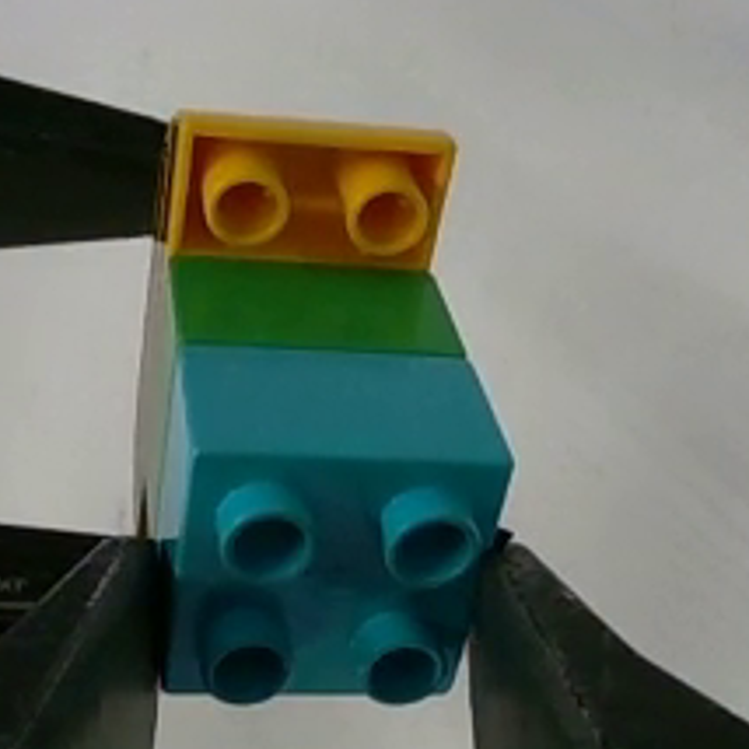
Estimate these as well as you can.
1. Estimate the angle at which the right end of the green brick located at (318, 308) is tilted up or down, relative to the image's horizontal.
5 degrees down
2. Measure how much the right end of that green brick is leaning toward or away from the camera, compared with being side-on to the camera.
6 degrees away
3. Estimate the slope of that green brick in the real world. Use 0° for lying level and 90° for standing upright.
58 degrees
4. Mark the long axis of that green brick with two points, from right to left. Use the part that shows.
(467, 321) and (169, 295)
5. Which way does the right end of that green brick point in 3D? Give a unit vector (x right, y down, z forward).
[0.99, 0.08, 0.15]
